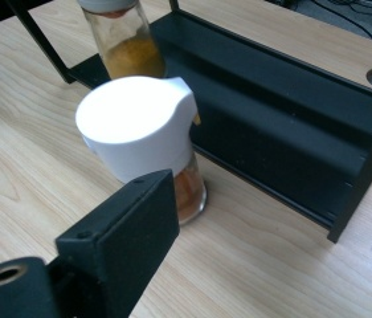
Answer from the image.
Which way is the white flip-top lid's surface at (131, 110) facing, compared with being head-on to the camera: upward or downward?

up

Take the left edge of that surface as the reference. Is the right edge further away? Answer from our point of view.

no

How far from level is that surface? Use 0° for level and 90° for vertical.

2 degrees

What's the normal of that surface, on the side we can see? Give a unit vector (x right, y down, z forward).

(-0.22, -0.56, -0.80)

